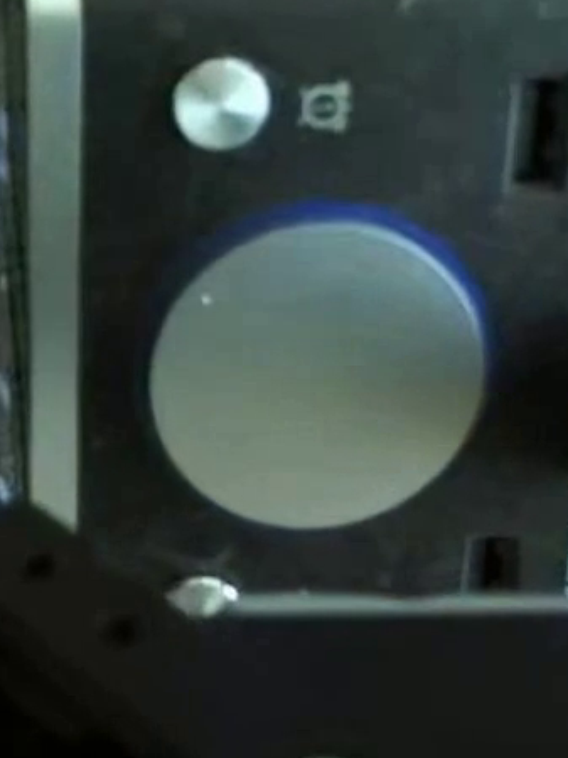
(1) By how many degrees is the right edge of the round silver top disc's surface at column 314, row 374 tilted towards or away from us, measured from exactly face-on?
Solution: 17 degrees away.
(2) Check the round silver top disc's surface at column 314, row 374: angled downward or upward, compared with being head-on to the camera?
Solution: Down.
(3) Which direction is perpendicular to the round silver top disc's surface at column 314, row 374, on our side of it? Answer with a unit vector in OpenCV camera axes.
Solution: x=0.25, y=0.40, z=-0.88
